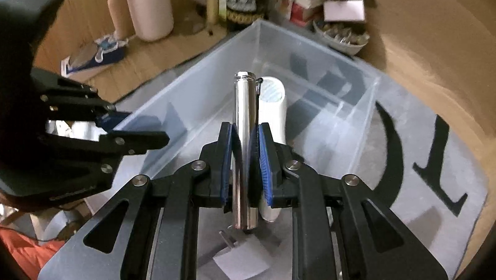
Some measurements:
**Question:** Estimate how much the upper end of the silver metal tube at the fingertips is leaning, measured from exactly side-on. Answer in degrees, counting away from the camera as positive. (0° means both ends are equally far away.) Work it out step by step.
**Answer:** Ends: upper [247, 71]; lower [239, 229]
Axis, lower to upper (right, down, forward): x=0.05, y=-0.99, z=0.15
Result: 6

